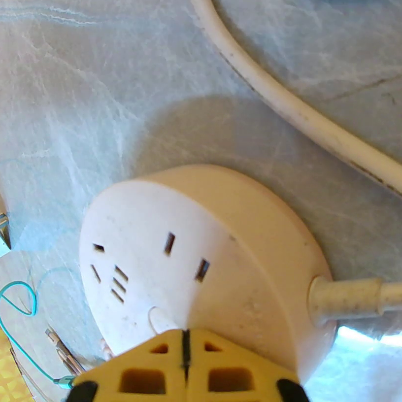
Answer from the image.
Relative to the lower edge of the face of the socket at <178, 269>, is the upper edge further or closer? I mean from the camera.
Closer
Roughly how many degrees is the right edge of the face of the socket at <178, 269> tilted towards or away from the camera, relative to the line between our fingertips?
Towards by 43 degrees
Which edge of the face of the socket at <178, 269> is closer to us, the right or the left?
Right
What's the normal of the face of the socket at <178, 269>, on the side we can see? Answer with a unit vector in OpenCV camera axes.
x=-0.63, y=0.21, z=-0.75
